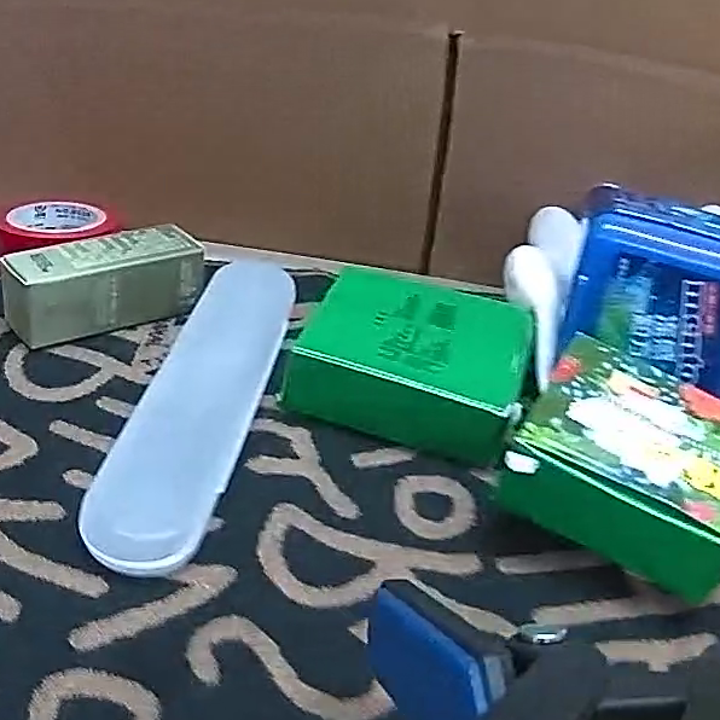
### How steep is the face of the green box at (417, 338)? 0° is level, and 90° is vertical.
1 degree.

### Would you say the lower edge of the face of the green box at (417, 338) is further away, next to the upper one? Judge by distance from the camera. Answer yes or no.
No.

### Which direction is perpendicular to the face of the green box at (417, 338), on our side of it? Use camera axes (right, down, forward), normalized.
x=0.15, y=-0.83, z=-0.53

